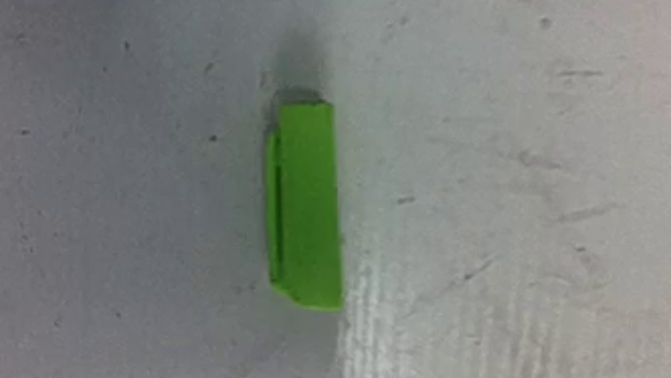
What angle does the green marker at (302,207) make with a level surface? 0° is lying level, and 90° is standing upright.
2 deg

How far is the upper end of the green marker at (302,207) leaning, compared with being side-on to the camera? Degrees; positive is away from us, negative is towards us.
-6

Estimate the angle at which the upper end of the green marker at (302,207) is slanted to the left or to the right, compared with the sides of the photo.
To the left by 3 deg

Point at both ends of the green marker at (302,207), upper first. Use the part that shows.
(296,103) and (308,312)

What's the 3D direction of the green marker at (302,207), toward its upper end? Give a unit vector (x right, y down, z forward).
(-0.06, -1.00, -0.08)

